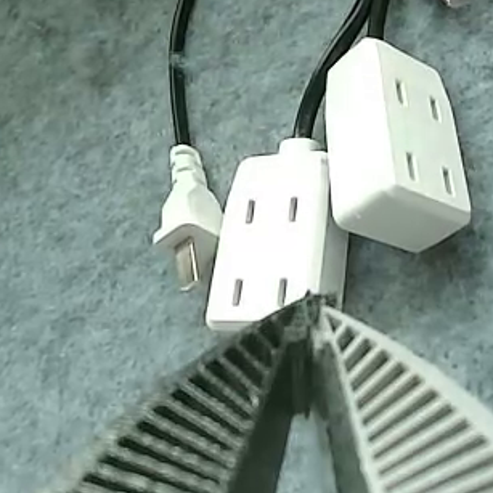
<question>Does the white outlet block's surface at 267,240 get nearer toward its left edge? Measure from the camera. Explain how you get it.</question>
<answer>Normal (right, down, forward): x=-0.46, y=-0.38, z=-0.80
Result: No.</answer>
